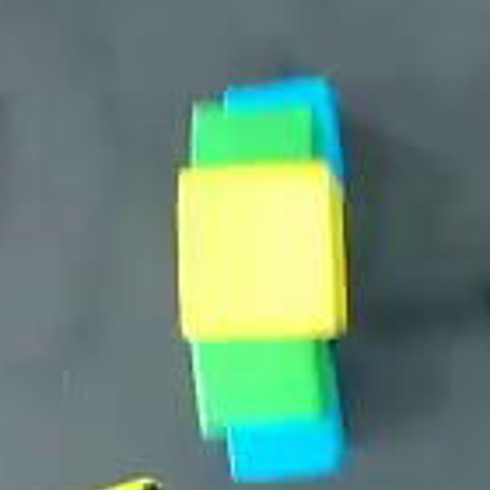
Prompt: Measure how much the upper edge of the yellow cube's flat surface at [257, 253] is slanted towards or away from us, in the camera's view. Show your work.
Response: Normal (right, down, forward): x=-0.23, y=-0.10, z=-0.97
Result: 5° away

